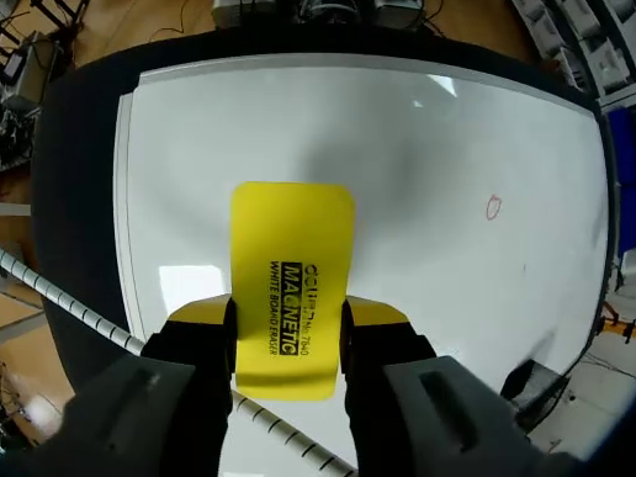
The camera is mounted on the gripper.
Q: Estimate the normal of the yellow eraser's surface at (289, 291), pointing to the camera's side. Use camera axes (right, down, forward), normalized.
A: (0.12, 0.12, -0.98)
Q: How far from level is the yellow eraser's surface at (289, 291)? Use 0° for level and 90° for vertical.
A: 1°
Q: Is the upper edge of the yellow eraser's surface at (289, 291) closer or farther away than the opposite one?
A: closer
